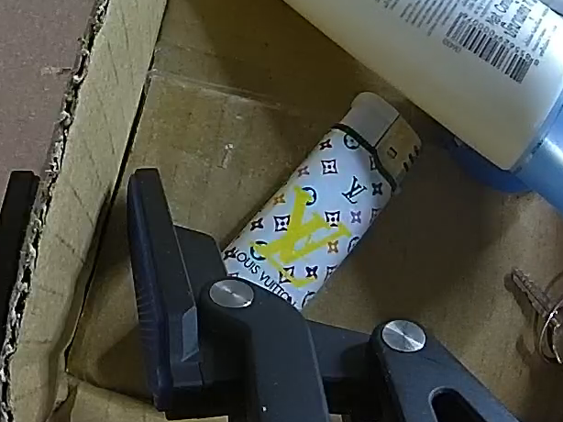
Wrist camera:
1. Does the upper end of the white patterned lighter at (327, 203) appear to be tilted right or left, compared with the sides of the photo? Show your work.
Ends: upper (397, 109); lower (250, 292)
Result: Right
